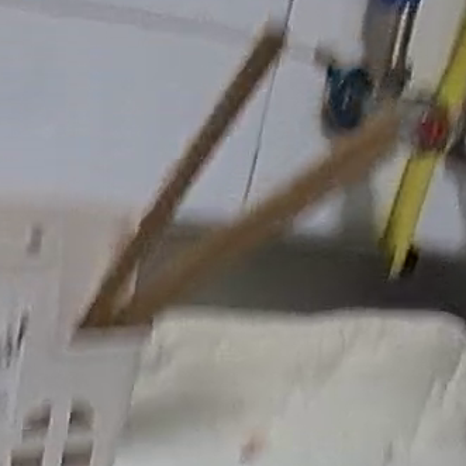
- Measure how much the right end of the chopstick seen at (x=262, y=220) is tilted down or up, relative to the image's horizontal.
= up by 35°
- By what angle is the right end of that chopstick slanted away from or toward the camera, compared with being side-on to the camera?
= toward the camera by 13°
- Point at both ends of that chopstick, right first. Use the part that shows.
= (x=414, y=118) and (x=111, y=327)
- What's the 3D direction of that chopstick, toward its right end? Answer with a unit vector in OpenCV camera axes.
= x=0.78, y=-0.57, z=-0.26
